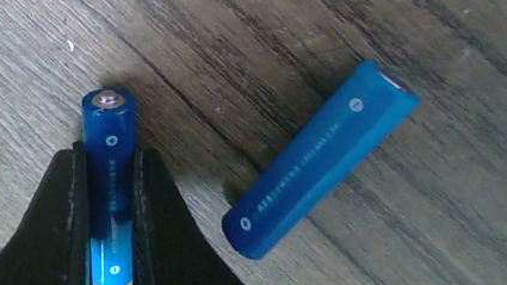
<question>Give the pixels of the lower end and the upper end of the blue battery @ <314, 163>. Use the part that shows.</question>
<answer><235, 248> and <394, 76></answer>
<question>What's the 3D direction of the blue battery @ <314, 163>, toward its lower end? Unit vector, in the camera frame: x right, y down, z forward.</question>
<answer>[-0.56, 0.67, 0.48]</answer>
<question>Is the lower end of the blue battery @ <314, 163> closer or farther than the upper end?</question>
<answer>farther</answer>
